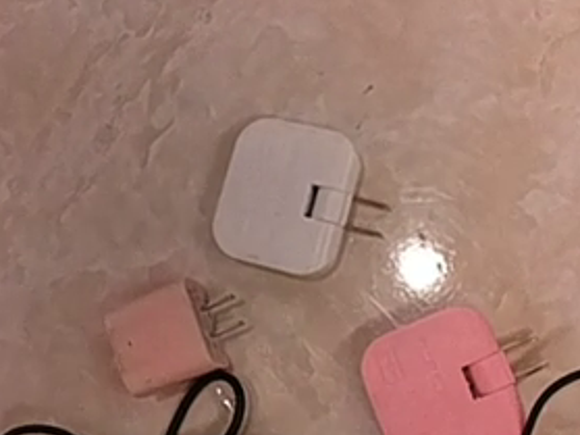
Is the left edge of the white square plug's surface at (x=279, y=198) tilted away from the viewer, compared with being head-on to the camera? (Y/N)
Y
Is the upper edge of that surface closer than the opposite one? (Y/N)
N
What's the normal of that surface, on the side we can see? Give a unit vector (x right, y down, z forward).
(-0.24, -0.17, -0.95)
